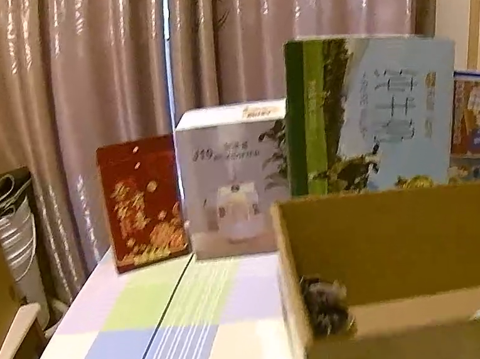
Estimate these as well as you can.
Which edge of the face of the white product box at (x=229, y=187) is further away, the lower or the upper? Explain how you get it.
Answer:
Normal (right, down, forward): (-0.07, 0.31, -0.95)
Result: lower
